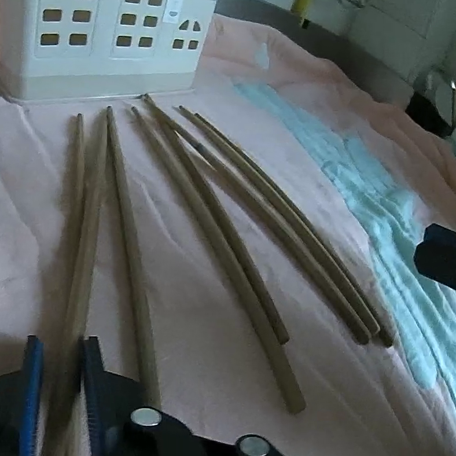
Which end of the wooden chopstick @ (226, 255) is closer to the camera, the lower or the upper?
Lower.
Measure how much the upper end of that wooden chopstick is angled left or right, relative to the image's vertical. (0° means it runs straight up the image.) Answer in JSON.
{"direction": "left", "degrees": 29}
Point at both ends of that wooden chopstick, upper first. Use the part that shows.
(132, 108) and (298, 412)
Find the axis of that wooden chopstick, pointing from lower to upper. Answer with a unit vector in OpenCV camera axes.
(-0.46, -0.72, 0.52)
